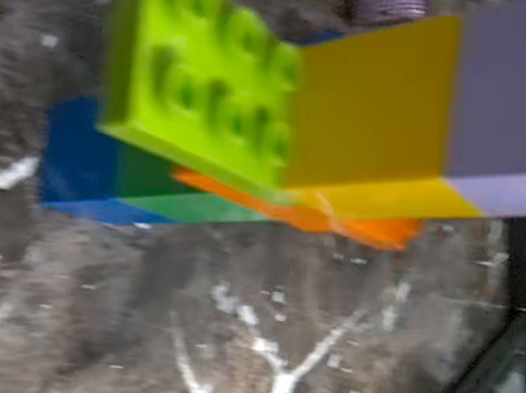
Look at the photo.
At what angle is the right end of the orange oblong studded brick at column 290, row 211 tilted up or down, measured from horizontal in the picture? Down by 16°.
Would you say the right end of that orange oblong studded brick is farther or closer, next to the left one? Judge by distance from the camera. Farther.
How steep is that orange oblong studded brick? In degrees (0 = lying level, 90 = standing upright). 18°.
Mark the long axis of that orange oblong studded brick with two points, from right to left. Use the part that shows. column 414, row 247 and column 170, row 177
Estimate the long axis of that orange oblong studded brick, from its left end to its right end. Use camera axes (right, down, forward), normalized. (0.79, 0.22, 0.57)
